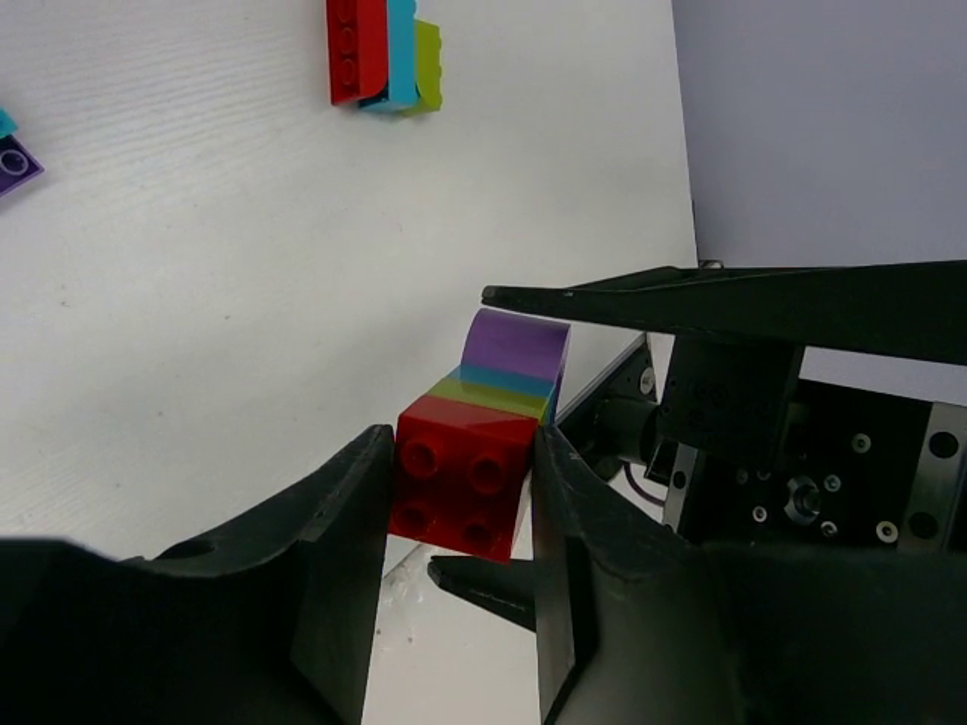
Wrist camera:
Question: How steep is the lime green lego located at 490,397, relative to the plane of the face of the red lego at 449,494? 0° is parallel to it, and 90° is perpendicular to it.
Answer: 8 deg.

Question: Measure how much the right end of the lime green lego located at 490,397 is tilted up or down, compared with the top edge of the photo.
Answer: Down by 12 deg.

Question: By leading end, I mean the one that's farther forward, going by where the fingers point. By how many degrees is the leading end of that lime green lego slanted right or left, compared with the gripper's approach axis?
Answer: Left by 72 deg.

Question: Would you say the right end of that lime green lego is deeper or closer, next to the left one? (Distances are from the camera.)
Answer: Closer.

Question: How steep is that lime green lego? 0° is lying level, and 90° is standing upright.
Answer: 62 deg.

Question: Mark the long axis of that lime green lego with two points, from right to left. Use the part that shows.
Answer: 551,410 and 429,384

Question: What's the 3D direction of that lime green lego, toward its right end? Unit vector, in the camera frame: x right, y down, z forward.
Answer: [0.95, 0.19, -0.25]

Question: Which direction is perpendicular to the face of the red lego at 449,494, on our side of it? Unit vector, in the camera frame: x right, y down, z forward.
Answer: [-0.15, 0.20, -0.97]

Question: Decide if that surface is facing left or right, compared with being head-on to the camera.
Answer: Left.

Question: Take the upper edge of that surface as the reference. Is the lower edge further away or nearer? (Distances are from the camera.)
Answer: Further away.

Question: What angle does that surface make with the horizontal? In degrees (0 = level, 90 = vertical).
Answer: 55 deg.

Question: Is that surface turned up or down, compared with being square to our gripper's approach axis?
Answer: Up.

